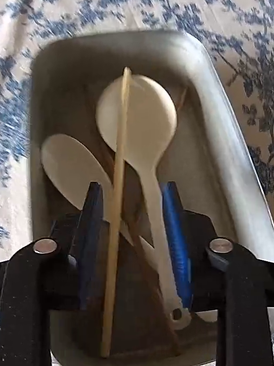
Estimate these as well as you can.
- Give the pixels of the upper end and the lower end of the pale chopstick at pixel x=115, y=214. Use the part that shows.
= x=127, y=67 and x=105, y=357
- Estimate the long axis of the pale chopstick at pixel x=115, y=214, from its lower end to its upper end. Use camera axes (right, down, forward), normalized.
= [0.06, -0.97, 0.24]
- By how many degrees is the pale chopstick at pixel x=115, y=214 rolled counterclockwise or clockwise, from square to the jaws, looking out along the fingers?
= CW by 5°
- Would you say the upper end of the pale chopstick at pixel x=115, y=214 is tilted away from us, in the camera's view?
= yes
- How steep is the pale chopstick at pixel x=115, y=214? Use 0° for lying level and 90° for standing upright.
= 7°
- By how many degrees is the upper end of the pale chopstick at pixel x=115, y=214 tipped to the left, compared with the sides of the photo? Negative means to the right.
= -4
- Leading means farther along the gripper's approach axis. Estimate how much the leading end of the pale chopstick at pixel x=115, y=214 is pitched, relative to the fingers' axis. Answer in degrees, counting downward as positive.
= -48
